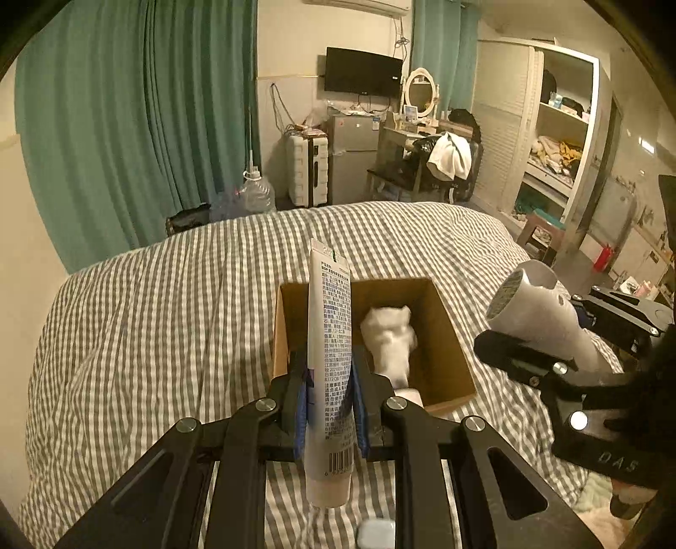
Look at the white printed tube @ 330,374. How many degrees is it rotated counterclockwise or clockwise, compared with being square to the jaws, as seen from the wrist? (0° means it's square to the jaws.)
1° CW
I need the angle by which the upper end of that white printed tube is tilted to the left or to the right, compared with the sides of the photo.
1° right
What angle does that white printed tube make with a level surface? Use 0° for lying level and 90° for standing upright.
26°
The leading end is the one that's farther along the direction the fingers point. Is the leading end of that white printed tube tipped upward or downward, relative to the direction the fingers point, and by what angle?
59° up
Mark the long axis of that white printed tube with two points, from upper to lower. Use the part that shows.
331,239 and 328,507
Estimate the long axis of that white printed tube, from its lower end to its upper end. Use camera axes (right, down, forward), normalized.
(0.00, -0.95, 0.32)
